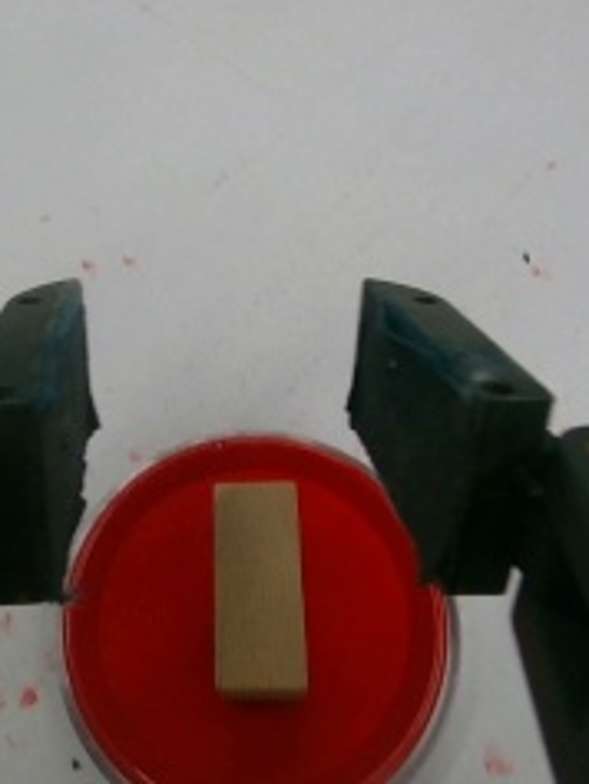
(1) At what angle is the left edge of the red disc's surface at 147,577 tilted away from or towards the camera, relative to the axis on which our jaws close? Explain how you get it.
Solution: Normal (right, down, forward): [0.01, -0.46, -0.89]
Line between the fingertips: [0.99, 0.00, 0.15]
Result: 7 degrees away.
